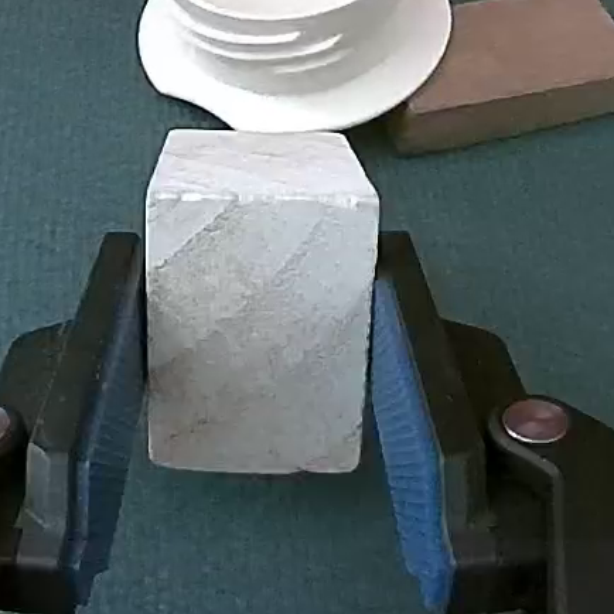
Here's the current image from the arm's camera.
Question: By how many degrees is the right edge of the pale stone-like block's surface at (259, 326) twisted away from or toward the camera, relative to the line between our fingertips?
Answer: 2 degrees away

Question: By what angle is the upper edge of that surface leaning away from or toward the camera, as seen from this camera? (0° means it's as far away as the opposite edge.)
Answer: 24 degrees toward

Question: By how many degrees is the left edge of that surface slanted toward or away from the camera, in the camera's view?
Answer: 3 degrees toward

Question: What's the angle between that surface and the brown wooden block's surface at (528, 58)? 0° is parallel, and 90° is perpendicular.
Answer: 48 degrees

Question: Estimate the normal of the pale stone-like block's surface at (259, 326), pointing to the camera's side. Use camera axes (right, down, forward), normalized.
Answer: x=0.10, y=0.39, z=-0.92

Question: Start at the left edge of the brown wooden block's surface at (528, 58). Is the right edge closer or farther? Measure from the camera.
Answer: farther

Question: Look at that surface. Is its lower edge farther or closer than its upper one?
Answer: closer

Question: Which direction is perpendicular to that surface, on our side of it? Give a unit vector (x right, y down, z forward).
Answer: x=0.15, y=-0.42, z=-0.89

